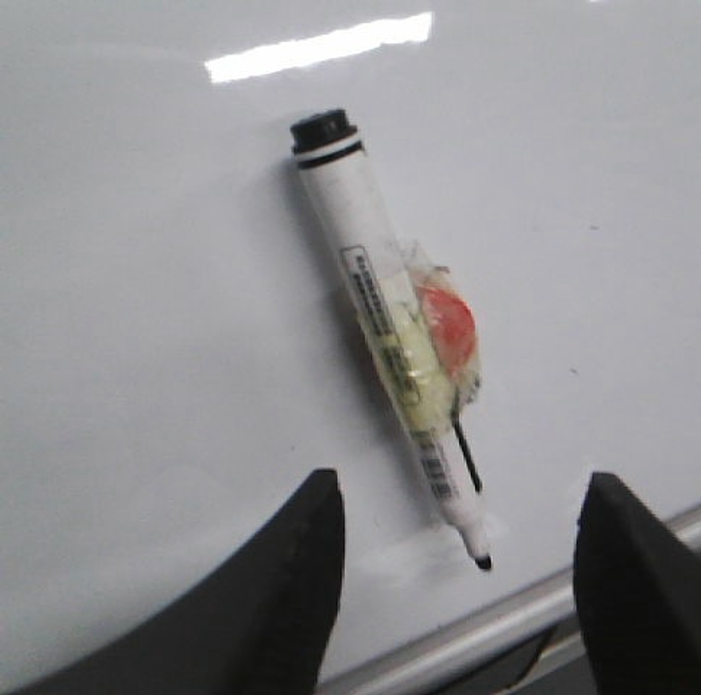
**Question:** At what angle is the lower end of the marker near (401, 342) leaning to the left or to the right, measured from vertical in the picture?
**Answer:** 20 degrees right.

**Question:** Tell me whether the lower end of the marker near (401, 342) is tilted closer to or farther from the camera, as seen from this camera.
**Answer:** Farther.

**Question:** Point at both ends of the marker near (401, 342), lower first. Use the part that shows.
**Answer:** (484, 571) and (317, 114)

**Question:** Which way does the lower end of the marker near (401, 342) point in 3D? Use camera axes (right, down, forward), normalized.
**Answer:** (0.34, 0.87, 0.35)

